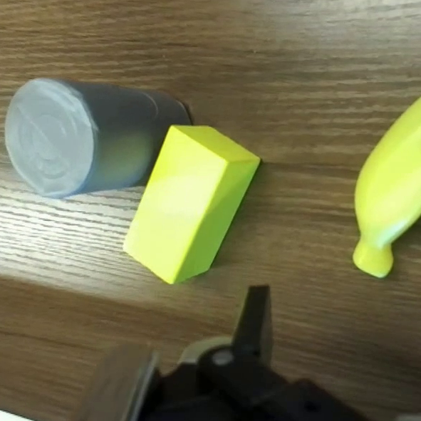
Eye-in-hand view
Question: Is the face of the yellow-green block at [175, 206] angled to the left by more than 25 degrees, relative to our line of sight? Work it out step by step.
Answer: Normal (right, down, forward): (-0.56, 0.04, -0.83)
Result: Yes

